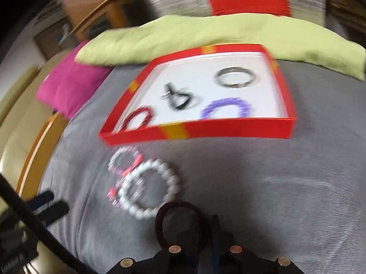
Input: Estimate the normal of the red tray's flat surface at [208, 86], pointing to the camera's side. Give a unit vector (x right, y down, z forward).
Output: [-0.33, -0.63, -0.70]
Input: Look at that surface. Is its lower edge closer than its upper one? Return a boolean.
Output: True
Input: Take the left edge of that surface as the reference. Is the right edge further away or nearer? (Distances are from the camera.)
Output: Nearer
